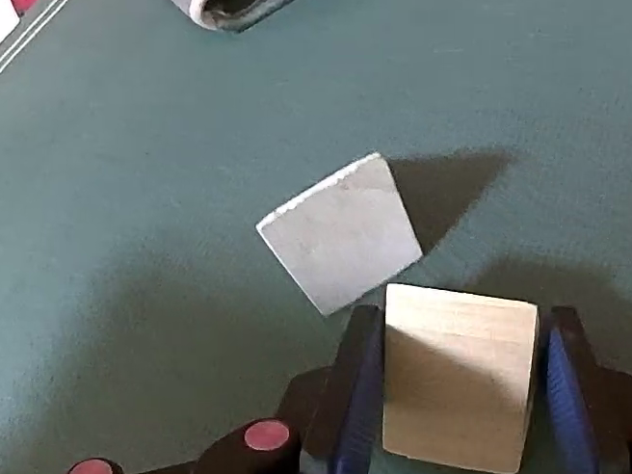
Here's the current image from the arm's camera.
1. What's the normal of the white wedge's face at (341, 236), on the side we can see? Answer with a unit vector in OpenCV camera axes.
(0.35, 0.66, -0.66)
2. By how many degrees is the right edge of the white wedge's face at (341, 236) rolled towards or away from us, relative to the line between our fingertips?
Away by 31°.
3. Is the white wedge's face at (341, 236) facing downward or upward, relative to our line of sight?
Down.
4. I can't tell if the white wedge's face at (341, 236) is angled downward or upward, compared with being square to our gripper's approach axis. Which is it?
Down.
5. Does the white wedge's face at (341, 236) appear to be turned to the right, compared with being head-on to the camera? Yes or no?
Yes.
